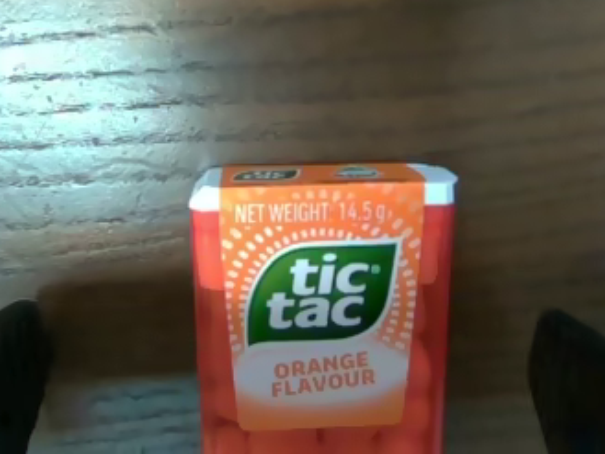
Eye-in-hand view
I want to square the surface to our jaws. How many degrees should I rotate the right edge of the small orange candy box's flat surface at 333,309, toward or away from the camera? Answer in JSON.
{"turn": "toward", "degrees": 7}
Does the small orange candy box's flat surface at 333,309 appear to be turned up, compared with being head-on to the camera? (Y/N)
N
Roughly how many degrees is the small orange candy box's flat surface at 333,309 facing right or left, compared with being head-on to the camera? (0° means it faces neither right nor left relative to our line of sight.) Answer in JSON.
{"direction": "right", "degrees": 9}
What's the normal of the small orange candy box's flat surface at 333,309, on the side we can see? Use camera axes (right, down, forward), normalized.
(0.10, 0.28, -0.95)
